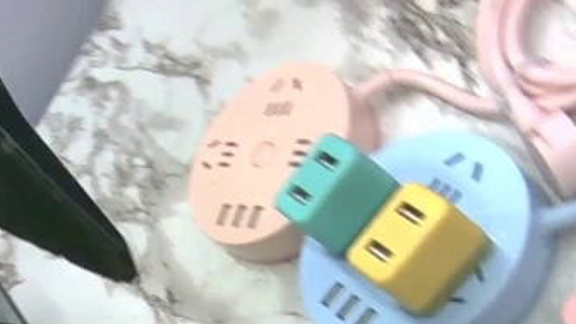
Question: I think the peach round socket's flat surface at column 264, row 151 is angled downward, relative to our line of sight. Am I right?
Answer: Nope.

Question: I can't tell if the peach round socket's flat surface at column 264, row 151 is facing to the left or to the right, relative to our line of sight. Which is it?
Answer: Left.

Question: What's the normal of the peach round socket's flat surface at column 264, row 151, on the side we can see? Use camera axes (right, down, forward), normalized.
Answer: [-0.57, -0.45, -0.69]

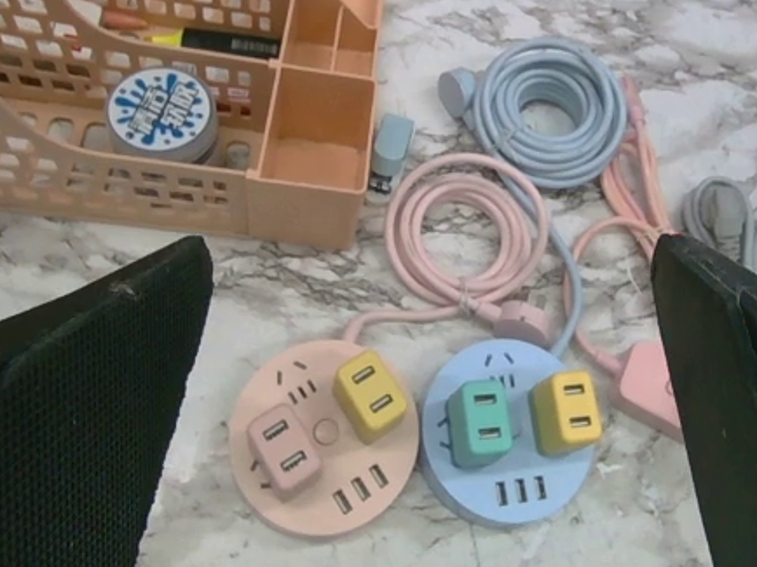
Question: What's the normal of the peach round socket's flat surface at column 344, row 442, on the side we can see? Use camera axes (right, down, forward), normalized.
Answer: [0.13, -0.34, -0.93]

